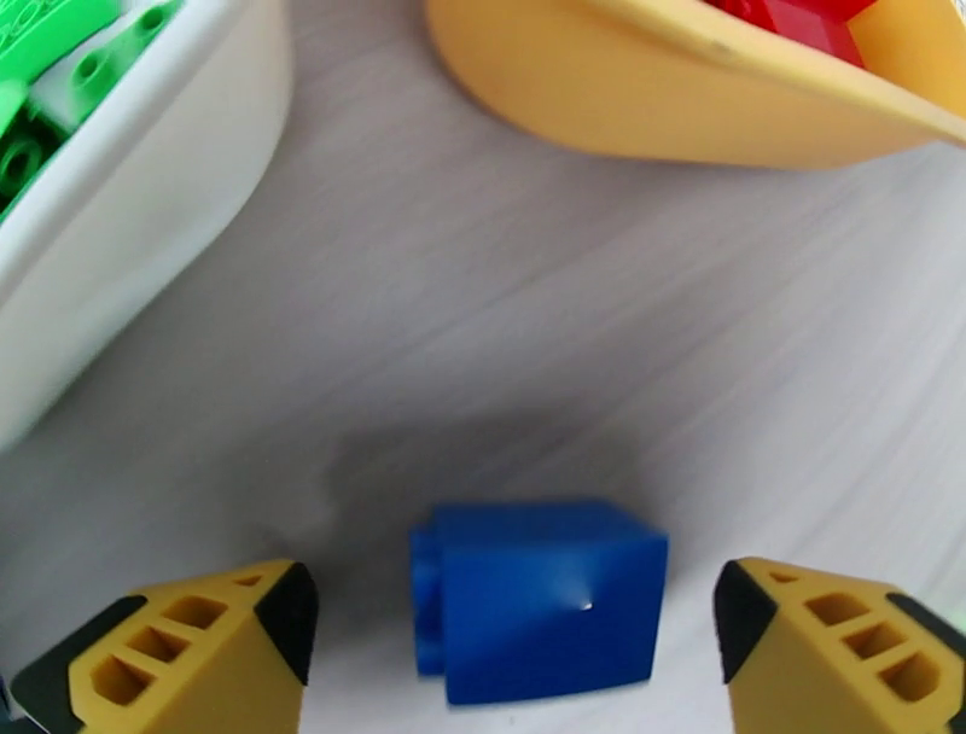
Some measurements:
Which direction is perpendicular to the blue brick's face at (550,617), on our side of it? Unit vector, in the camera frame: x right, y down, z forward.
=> [0.13, -0.05, -0.99]
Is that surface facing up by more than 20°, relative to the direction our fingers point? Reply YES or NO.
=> YES
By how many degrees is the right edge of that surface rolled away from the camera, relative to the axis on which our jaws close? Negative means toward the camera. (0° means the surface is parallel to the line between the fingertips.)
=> 8
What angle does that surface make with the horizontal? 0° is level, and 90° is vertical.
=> 3°
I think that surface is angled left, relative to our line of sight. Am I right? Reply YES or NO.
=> NO
